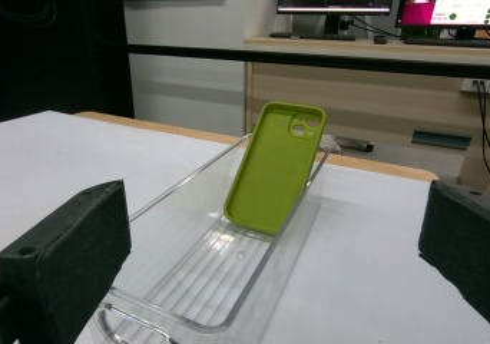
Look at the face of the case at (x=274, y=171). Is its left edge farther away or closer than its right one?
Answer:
Farther away.
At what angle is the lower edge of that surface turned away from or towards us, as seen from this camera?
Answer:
27° towards.
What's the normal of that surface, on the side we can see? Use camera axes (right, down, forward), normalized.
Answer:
x=-0.21, y=-0.44, z=-0.87
